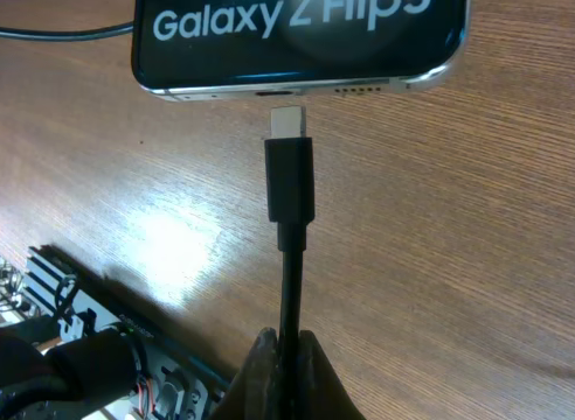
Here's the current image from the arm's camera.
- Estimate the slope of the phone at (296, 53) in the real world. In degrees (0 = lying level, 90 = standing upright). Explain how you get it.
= Ends: right (464, 53); left (130, 55)
Axis, left to right (right, down, forward): [0.93, 0.13, -0.34]
Up: [-0.50, 0.05, -0.87]
Result: 10 deg
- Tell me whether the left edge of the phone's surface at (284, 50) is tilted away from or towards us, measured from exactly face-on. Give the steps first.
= Normal (right, down, forward): [-0.34, 0.03, -0.94]
Result: away
